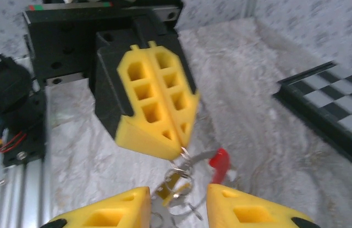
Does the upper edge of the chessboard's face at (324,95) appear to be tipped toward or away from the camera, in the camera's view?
away
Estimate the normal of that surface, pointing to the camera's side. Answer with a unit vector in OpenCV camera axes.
(-0.02, -0.68, -0.73)
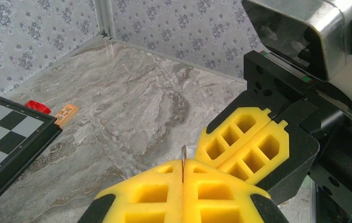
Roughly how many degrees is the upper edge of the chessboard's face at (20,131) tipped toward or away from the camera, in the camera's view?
41° away
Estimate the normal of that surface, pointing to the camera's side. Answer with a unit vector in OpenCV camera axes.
(0.06, -0.66, -0.75)
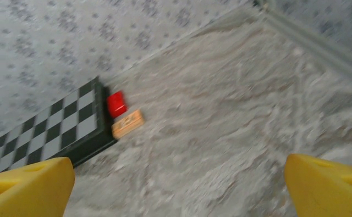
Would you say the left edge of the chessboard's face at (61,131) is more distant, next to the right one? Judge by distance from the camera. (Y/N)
Y
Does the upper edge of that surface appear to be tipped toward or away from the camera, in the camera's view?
away
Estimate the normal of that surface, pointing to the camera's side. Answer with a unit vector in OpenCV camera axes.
(-0.41, -0.56, -0.72)
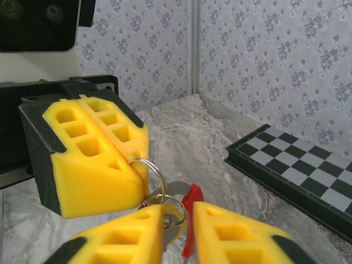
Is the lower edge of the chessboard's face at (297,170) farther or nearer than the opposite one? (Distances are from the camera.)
nearer
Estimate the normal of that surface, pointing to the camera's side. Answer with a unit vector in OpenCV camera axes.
(-0.04, -0.83, -0.55)
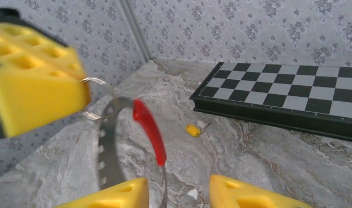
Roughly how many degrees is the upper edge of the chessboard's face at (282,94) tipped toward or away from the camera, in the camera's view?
52° away
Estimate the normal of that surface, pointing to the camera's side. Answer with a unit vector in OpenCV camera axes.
(-0.30, -0.76, -0.57)
